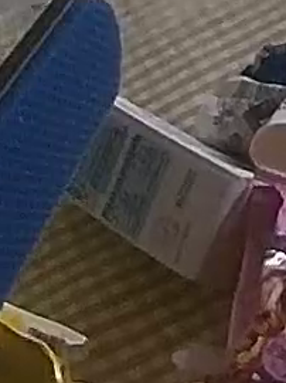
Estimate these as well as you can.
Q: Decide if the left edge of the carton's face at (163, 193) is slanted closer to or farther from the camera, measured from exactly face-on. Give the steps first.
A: Normal (right, down, forward): [-0.63, -0.14, -0.77]
Result: farther from the camera
